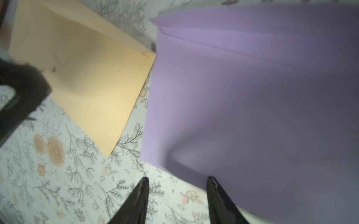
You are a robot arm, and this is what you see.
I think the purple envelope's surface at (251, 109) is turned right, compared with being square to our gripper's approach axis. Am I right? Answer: no
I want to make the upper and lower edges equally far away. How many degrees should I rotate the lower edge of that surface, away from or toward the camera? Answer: turn it 6° toward the camera
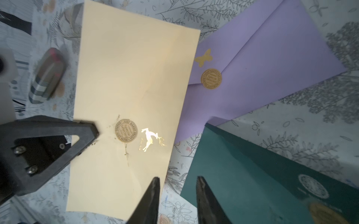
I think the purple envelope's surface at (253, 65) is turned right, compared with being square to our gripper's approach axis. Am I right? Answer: no
